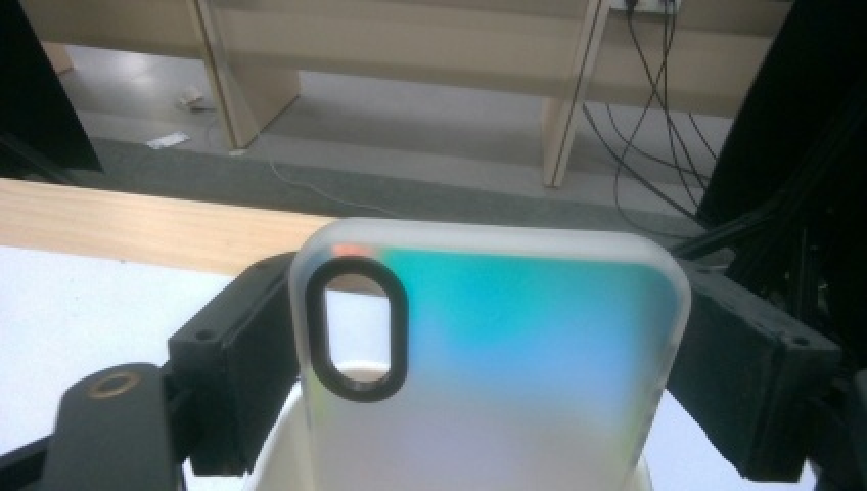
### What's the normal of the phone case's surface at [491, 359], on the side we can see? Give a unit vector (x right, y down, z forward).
x=-0.01, y=0.39, z=-0.92

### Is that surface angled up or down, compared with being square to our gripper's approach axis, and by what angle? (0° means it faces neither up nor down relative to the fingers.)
Down by 5°.

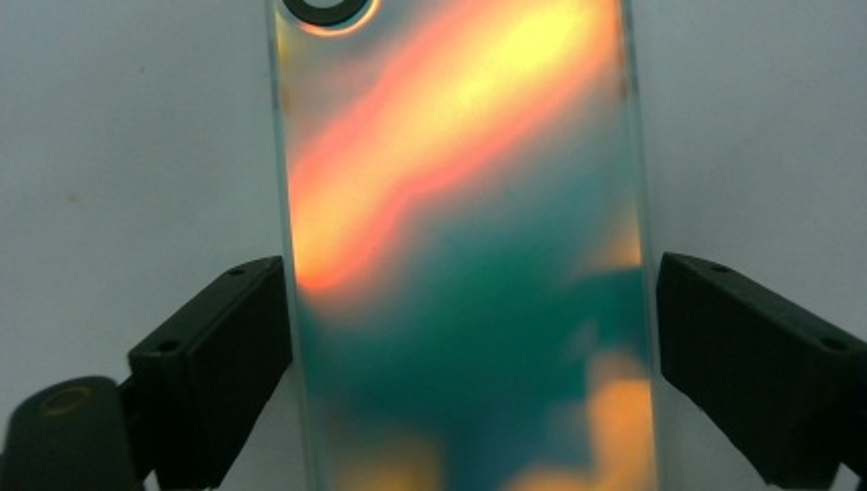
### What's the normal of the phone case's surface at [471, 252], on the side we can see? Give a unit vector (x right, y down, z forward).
x=-0.01, y=0.02, z=-1.00

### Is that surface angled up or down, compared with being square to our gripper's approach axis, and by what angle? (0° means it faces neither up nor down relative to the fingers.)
Up by 17°.

